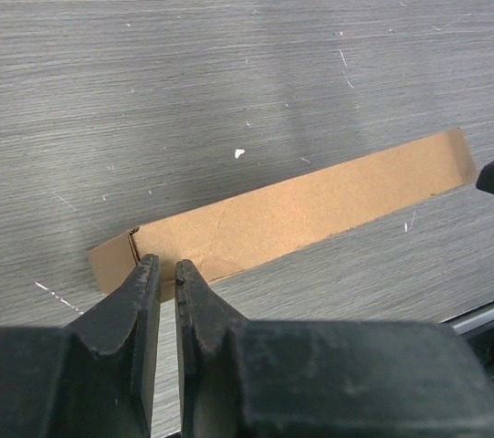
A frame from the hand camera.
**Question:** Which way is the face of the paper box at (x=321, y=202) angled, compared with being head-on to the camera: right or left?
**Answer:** right

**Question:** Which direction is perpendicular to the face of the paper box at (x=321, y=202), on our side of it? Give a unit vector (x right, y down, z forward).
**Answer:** [0.44, -0.24, -0.86]

